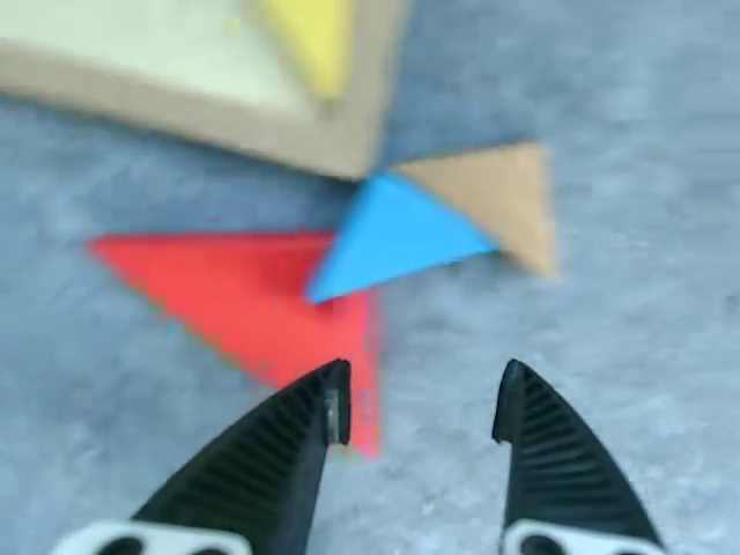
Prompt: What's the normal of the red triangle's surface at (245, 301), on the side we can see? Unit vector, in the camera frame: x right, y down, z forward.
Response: x=-0.04, y=0.46, z=-0.89

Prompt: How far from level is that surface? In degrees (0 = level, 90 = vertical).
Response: 3°.

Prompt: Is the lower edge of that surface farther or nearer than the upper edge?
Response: Farther.

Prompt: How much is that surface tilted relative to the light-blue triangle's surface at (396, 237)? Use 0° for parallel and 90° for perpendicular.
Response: 14°.

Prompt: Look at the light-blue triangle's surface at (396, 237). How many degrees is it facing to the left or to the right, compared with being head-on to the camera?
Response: To the right by 11°.

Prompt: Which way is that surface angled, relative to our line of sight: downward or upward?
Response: Downward.

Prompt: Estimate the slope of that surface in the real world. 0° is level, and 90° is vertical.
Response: 13°.

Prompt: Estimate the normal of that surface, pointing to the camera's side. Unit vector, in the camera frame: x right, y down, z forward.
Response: x=0.13, y=0.31, z=-0.94

